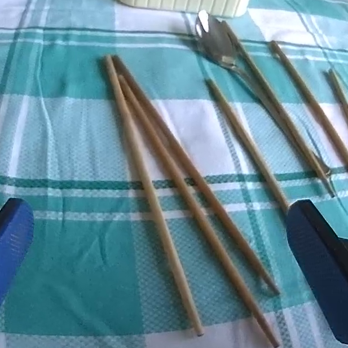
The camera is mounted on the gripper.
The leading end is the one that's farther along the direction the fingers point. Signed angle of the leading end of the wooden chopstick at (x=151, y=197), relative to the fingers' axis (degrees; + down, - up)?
-32

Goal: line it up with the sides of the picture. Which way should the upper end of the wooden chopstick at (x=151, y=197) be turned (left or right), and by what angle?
Turn it 19 degrees right

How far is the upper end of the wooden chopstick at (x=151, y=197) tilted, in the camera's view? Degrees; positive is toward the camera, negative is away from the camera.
-33

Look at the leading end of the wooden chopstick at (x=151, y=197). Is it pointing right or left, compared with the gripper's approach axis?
Left

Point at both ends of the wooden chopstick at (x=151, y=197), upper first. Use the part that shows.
(x=106, y=55) and (x=200, y=335)

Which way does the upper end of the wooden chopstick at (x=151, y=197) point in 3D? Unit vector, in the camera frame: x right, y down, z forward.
(-0.32, -0.81, 0.49)

